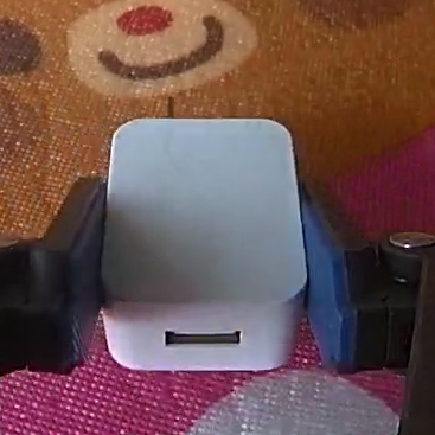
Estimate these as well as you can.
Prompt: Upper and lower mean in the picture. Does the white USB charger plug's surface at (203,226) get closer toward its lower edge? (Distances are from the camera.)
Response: Yes.

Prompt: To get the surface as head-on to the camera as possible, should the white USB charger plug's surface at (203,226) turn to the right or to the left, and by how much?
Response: Turn it 1 degree right.

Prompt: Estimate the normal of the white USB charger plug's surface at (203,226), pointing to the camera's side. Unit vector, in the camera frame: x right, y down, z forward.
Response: (0.00, -0.62, -0.78)

